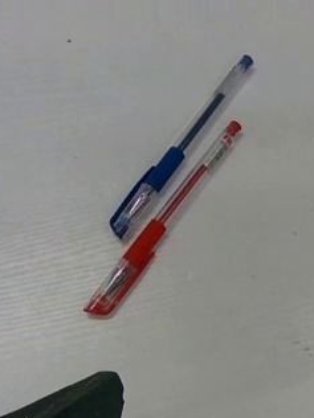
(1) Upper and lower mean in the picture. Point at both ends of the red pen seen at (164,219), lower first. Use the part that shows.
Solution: (93,316) and (236,121)
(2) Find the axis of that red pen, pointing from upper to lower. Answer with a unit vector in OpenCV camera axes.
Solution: x=-0.57, y=0.75, z=-0.33
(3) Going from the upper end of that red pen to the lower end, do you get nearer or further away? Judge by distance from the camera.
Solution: Nearer
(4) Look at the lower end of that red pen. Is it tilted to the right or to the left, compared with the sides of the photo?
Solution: To the left
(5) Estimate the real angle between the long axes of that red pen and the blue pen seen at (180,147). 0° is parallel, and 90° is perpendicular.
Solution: 1 degree
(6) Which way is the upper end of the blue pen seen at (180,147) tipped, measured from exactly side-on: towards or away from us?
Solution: Away from us
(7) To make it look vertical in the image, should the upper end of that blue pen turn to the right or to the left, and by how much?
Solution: Turn it to the left by 38 degrees
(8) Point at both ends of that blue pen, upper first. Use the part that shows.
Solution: (250,57) and (113,233)
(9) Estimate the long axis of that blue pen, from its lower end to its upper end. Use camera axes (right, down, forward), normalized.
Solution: x=0.56, y=-0.75, z=0.35
